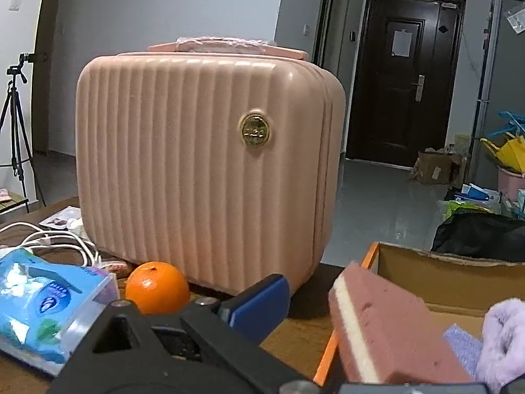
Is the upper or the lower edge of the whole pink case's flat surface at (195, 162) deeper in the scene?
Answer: Lower.
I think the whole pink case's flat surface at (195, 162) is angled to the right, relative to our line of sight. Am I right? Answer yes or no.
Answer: No.
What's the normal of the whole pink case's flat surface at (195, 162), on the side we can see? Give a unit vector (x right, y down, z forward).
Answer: [-0.41, 0.26, -0.87]
